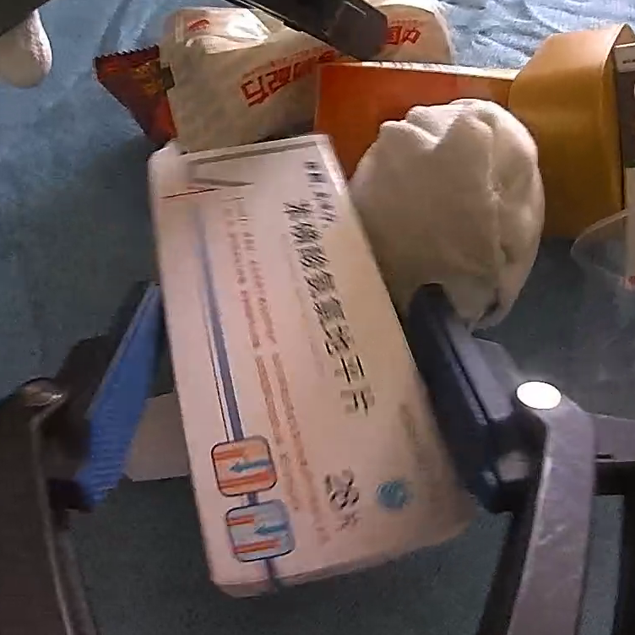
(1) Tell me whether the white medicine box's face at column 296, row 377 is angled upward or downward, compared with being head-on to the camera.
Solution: up
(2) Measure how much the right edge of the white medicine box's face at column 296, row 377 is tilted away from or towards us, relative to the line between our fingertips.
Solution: towards by 3°
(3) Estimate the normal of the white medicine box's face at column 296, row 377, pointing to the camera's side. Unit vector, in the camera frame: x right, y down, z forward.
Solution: (0.01, -0.42, -0.91)
